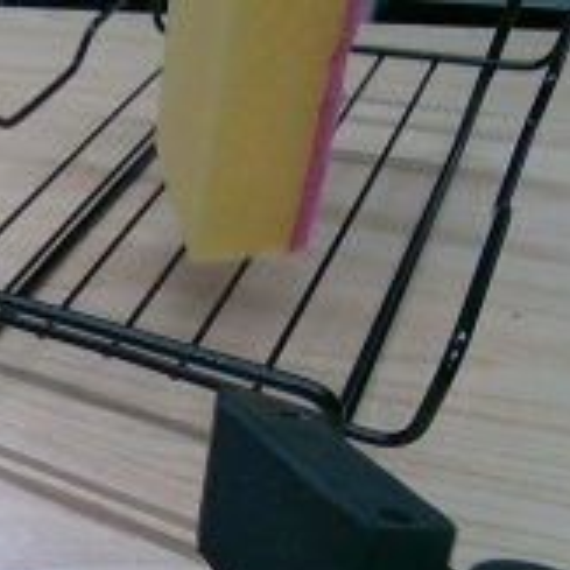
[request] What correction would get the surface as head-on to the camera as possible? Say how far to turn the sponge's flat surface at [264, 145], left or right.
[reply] turn it 12 degrees left
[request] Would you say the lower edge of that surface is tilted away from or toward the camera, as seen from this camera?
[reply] away
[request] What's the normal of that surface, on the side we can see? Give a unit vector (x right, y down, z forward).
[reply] x=0.18, y=0.60, z=-0.78
